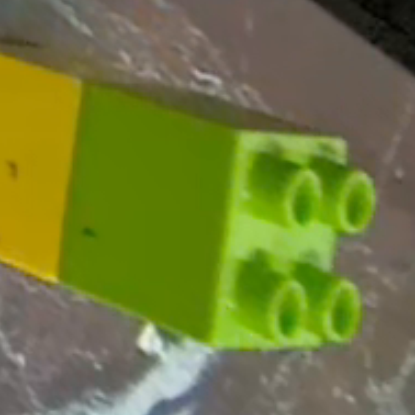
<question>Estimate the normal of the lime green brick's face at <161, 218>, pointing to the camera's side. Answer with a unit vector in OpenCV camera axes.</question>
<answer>(-0.38, 0.06, -0.92)</answer>
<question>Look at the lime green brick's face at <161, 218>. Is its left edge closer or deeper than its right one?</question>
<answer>Deeper</answer>
